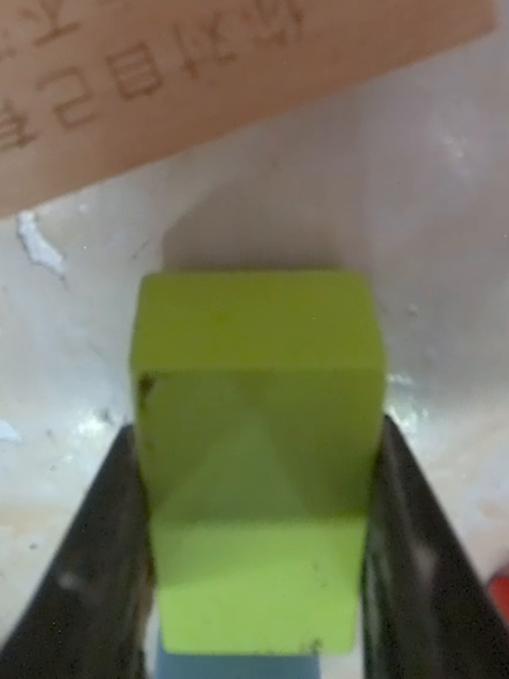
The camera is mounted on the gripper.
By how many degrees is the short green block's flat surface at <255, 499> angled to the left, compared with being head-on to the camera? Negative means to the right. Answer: -2
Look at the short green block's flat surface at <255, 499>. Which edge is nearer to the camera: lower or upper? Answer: Upper
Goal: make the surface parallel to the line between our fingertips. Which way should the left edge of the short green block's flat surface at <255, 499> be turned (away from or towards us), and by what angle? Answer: Turn it 1 degree away from us
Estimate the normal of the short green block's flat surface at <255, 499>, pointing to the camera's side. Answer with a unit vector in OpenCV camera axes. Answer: (0.02, 0.65, -0.76)
